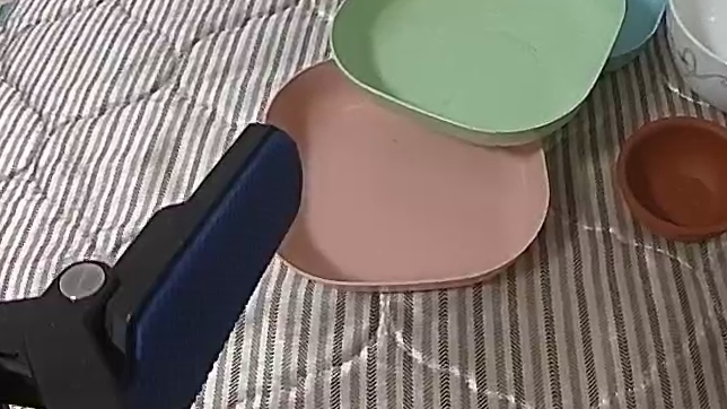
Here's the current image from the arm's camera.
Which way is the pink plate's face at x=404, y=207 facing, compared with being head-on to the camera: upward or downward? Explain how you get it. Normal (right, down, forward): (-0.19, -0.47, -0.86)
Result: upward
